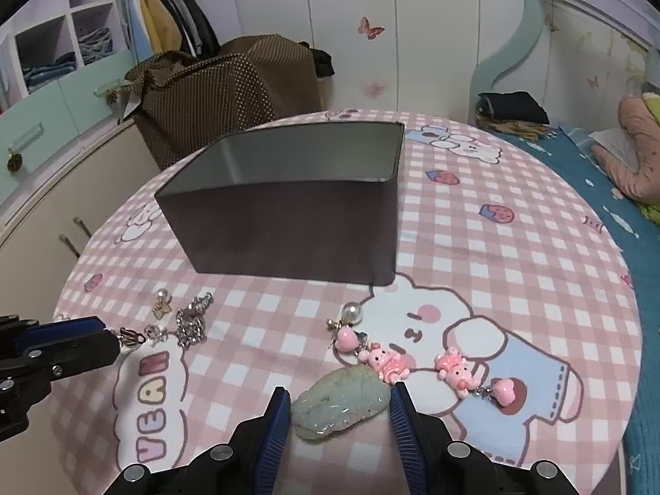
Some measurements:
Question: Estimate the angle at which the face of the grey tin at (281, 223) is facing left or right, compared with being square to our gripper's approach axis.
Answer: 16° left.

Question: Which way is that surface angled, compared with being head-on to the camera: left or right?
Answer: Left.

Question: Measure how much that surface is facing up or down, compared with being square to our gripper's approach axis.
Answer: 42° down.

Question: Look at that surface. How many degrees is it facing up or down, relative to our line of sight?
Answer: 40° down.

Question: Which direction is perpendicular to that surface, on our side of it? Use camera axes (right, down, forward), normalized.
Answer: (-0.23, 0.65, -0.72)

